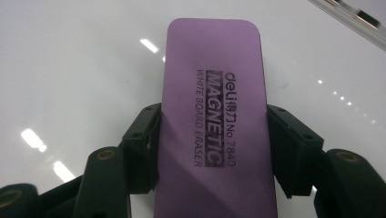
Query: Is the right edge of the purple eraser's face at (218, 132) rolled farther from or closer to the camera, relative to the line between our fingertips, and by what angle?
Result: Closer by 1 degree
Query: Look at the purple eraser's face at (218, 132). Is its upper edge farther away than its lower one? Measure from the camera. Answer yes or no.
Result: Yes
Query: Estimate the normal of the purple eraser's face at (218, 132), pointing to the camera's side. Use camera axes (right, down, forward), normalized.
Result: x=0.00, y=-0.25, z=-0.97
